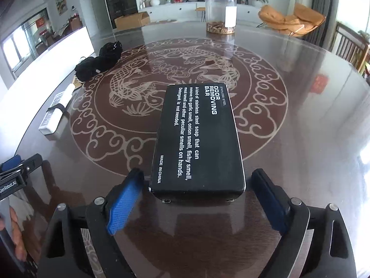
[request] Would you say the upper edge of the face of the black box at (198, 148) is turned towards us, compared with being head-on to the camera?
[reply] nope
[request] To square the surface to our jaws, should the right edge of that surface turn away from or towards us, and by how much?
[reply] turn it 4° away from us
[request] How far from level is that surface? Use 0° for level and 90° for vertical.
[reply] 1°
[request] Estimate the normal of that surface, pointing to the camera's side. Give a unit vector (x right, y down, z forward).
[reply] [-0.13, -0.54, -0.83]
